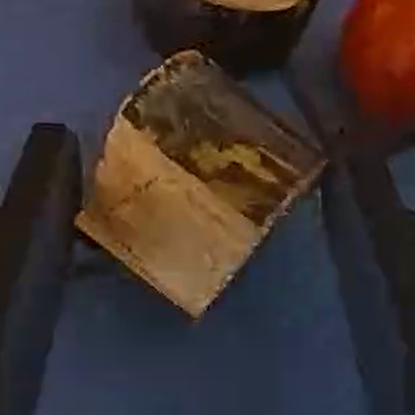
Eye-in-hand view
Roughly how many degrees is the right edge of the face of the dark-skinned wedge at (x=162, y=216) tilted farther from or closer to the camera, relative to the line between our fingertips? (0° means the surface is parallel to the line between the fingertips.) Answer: Closer by 19°
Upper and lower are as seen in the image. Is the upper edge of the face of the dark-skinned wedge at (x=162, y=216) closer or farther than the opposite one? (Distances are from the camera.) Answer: Closer
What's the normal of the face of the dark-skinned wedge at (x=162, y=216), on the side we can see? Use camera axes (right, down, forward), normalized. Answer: [-0.29, 0.36, -0.89]
